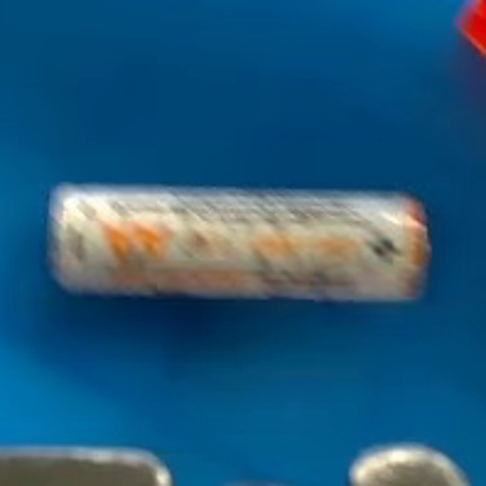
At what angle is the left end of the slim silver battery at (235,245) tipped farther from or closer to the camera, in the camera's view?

2 deg closer.

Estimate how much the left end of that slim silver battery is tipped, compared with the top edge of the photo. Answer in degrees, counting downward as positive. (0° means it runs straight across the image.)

-2

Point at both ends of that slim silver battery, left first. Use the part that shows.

(49,240) and (428,250)

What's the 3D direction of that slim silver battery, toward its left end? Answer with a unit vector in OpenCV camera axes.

x=-1.00, y=-0.02, z=-0.04

